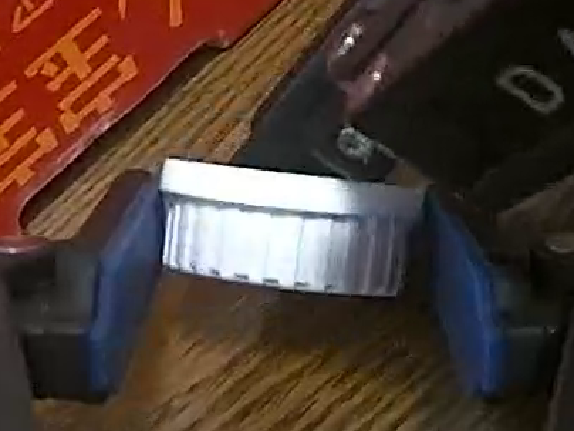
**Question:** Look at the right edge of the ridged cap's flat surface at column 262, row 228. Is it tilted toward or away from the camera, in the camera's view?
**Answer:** Toward the camera

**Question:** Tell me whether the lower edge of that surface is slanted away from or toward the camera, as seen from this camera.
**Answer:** Away from the camera

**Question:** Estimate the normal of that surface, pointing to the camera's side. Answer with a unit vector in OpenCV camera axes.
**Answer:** [-0.32, 0.25, -0.91]

